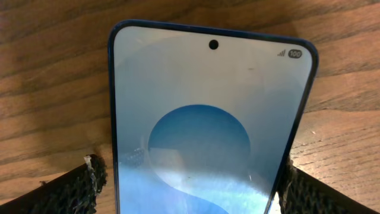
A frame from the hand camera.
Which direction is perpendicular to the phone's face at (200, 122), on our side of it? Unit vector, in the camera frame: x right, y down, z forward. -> (-0.02, 0.37, -0.93)
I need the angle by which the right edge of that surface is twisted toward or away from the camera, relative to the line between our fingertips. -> Toward by 1 deg.
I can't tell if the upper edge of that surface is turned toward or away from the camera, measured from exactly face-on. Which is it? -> Toward.
